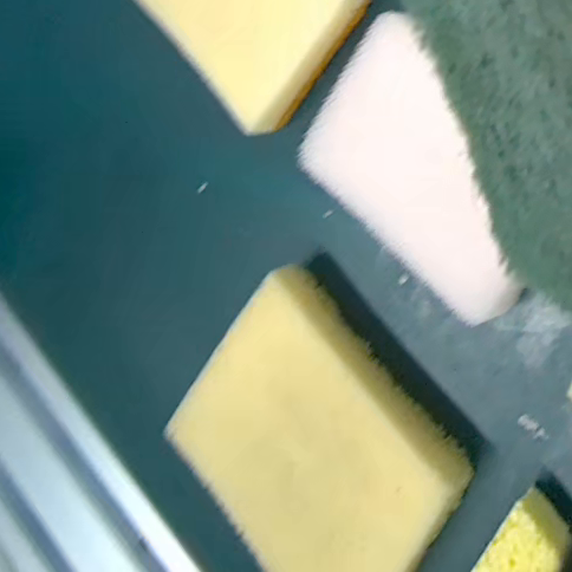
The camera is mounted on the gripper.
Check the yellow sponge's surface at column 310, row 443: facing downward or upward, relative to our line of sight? Down
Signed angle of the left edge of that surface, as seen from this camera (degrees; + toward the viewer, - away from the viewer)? -39
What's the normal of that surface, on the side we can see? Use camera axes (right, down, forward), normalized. (-0.65, 0.10, -0.75)
